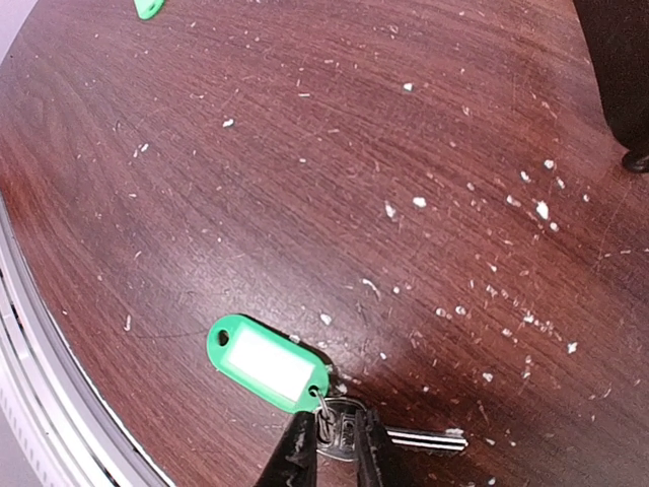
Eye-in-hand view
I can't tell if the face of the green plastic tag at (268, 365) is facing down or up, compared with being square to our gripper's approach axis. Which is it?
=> up
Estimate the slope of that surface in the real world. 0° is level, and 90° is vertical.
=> 2°
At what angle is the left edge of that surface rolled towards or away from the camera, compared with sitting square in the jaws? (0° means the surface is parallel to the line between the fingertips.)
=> 16° away
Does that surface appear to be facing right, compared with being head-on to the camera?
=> no
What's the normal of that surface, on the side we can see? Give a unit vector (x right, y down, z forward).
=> (-0.30, -0.14, -0.94)
